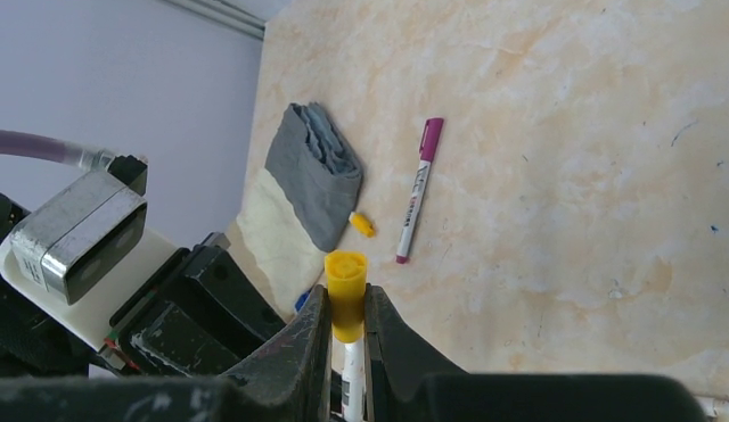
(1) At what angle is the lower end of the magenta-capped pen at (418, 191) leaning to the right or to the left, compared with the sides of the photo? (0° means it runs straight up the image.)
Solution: 14° left.
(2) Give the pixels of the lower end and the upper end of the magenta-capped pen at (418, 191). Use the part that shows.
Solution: (400, 263) and (436, 117)
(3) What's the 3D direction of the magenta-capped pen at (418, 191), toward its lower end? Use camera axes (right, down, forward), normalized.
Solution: [-0.23, 0.97, 0.04]
